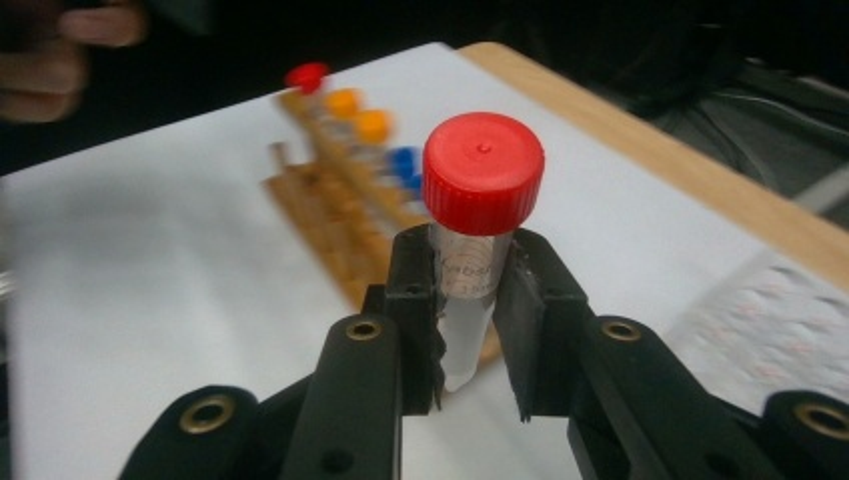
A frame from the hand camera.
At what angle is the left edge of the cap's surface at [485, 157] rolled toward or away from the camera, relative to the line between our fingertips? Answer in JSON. {"direction": "toward", "degrees": 1}
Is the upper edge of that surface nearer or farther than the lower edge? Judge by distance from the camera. Farther.
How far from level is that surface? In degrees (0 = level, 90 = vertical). 9 deg.
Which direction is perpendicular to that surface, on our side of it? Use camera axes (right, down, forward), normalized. [0.03, -0.55, -0.84]
